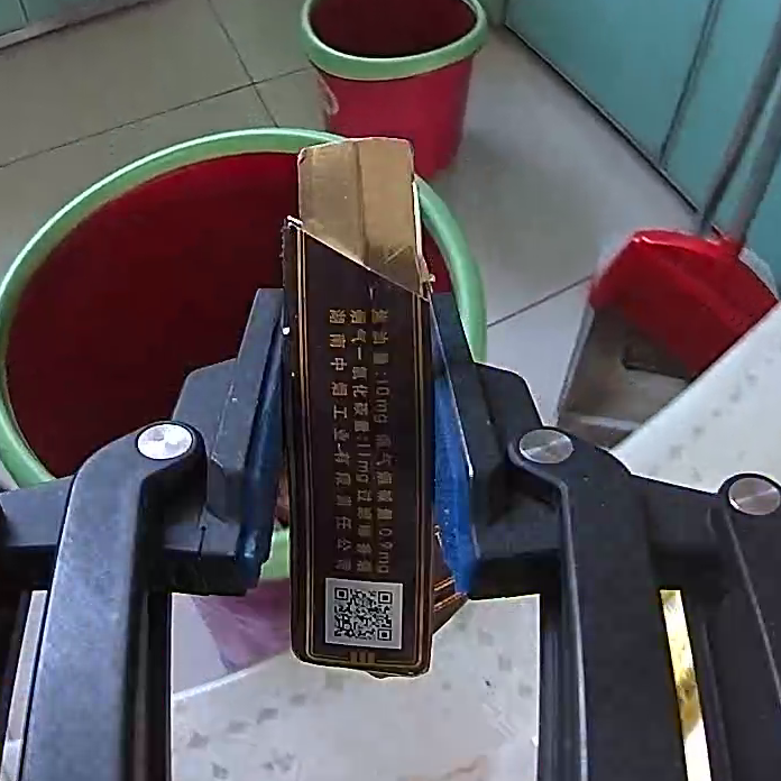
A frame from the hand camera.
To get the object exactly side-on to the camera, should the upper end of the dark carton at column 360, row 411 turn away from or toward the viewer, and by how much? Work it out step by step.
Ends: upper column 354, row 140; lower column 366, row 678
Axis, lower to upper (right, down, forward): x=-0.04, y=-0.99, z=0.12
Result: Turn it toward the viewer by 6 degrees
